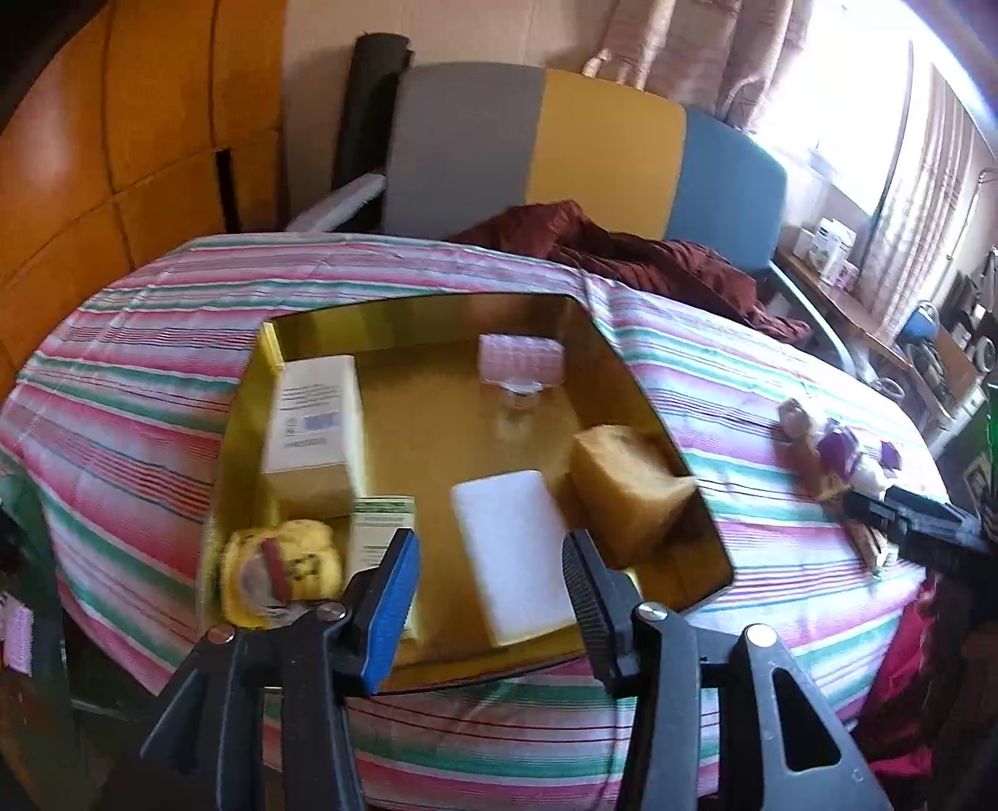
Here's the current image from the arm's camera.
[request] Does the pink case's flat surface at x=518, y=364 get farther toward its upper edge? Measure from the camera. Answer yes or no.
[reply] yes
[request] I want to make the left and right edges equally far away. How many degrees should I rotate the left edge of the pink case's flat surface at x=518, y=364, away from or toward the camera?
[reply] turn it 5 deg away from the camera
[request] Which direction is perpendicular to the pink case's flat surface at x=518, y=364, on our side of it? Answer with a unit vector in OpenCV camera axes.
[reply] (0.04, -0.25, -0.97)
